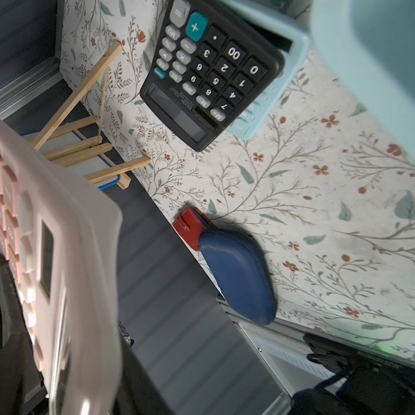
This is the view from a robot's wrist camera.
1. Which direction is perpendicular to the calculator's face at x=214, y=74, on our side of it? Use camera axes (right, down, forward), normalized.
[-0.65, 0.63, -0.43]
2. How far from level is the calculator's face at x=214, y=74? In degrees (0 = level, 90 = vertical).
8°
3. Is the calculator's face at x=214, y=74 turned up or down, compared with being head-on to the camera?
down
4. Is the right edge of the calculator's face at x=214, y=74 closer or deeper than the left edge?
closer
